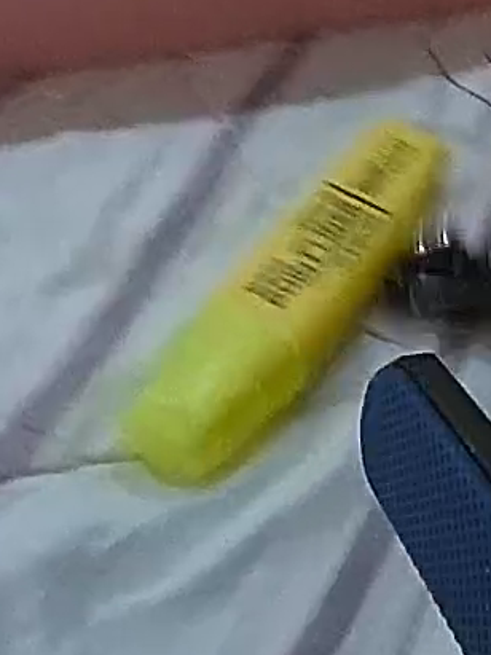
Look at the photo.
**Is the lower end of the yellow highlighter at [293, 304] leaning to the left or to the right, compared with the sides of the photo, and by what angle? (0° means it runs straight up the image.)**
39° left

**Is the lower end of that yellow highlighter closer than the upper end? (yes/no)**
yes

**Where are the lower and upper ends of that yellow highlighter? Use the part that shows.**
[149, 468] and [427, 131]

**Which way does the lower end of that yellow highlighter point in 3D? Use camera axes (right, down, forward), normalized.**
x=-0.55, y=0.63, z=-0.55

